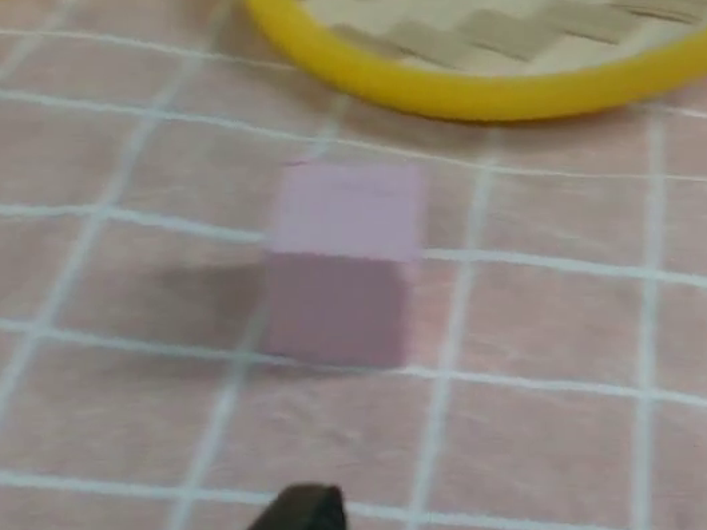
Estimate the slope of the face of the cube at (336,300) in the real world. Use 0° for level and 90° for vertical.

88 degrees.

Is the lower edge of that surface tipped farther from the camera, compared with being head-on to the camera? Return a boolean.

True

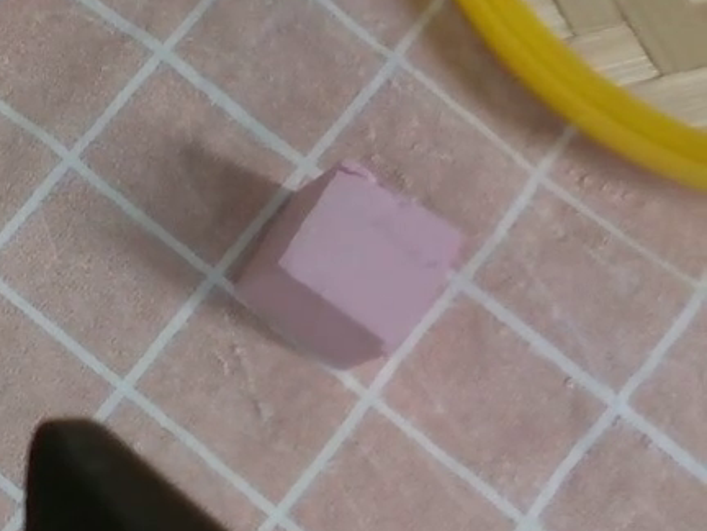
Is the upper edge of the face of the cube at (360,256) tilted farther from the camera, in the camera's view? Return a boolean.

True

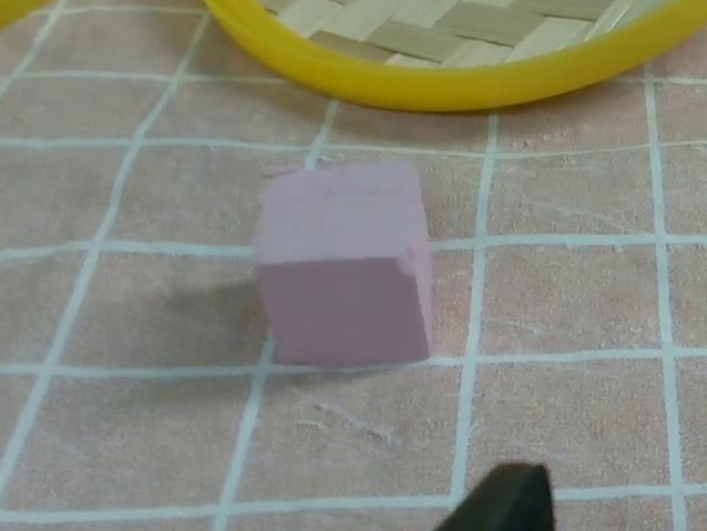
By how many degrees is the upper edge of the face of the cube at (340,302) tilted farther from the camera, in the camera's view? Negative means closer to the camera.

-44

